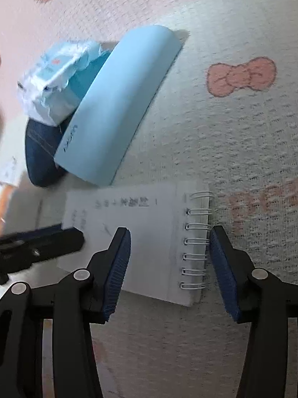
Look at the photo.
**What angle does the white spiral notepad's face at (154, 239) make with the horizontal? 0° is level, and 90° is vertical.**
1 deg

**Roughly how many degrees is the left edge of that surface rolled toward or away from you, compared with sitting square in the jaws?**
30 deg away from me

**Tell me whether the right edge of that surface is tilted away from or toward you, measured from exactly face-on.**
toward me

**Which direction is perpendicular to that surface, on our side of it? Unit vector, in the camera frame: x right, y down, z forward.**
[-0.57, -0.23, -0.79]

